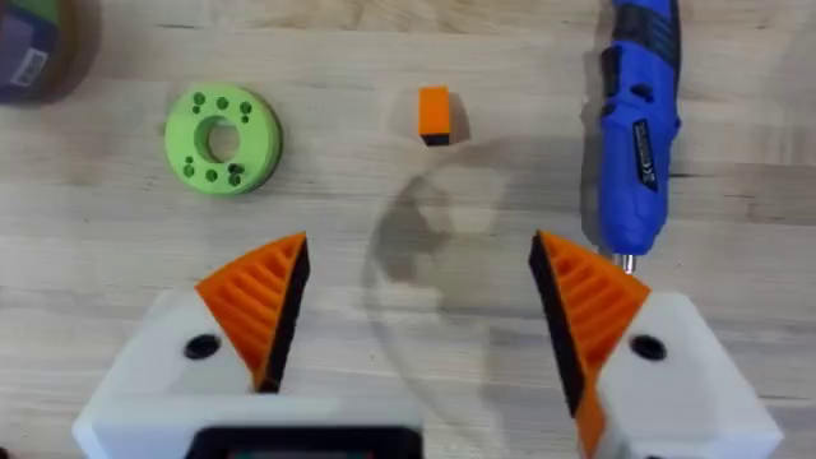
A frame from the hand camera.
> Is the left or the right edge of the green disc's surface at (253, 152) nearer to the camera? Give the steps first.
Normal (right, down, forward): [-0.09, 0.09, -0.99]
Result: Right.
